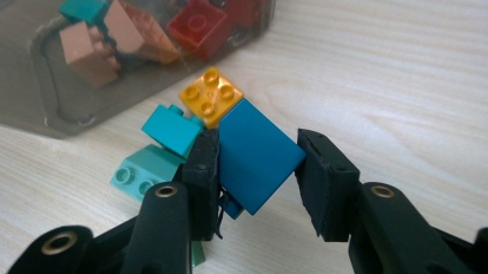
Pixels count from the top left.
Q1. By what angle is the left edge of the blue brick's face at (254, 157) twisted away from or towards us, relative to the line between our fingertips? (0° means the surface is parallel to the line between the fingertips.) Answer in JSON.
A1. {"direction": "away", "degrees": 6}

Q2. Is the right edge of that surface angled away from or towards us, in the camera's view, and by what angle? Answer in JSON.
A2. {"direction": "towards", "degrees": 2}

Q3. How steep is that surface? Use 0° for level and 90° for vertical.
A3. 7°

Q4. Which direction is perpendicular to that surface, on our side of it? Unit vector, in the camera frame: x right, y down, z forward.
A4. (-0.08, -0.21, -0.97)

